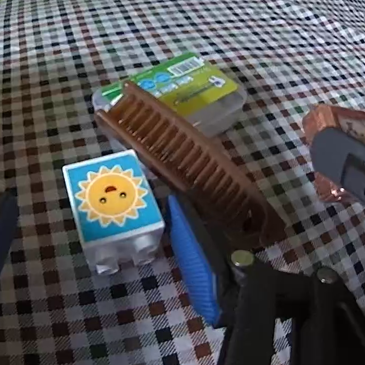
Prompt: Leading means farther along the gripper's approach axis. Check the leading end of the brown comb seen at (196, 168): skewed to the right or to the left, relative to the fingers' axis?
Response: To the left

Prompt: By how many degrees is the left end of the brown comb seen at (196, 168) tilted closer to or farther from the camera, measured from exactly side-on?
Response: 4° closer to the camera

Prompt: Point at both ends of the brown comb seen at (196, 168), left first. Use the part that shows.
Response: (112, 92) and (277, 245)

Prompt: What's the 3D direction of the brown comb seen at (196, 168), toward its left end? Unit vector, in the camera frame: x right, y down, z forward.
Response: x=-0.73, y=-0.68, z=-0.06

